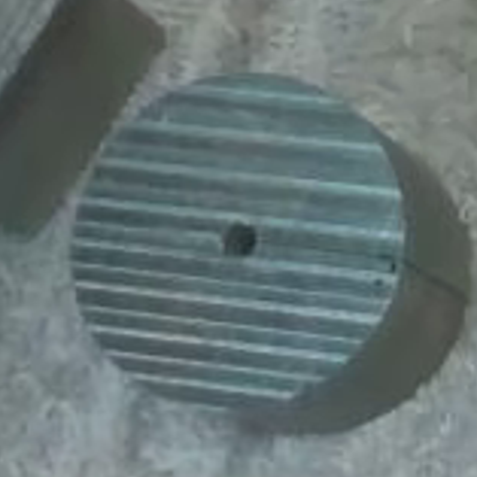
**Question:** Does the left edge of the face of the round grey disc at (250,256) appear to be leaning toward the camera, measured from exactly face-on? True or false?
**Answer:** false

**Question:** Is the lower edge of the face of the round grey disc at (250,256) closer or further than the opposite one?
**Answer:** closer

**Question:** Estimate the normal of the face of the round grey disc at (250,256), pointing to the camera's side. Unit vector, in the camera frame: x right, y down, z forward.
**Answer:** x=-0.40, y=-0.18, z=-0.90

